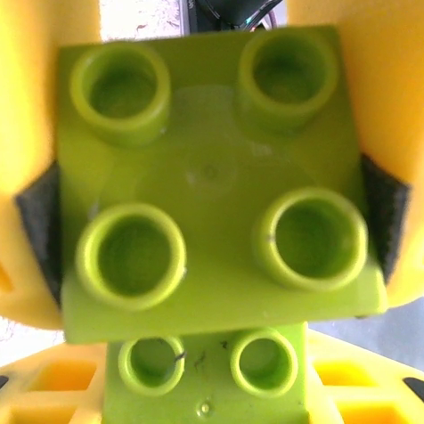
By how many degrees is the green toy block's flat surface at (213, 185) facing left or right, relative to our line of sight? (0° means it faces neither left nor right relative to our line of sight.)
right by 4°
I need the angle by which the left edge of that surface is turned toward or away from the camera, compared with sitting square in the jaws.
toward the camera by 2°
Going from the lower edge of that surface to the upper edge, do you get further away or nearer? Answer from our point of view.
further away
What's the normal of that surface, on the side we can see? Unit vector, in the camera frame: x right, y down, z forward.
(0.06, -0.11, -0.99)
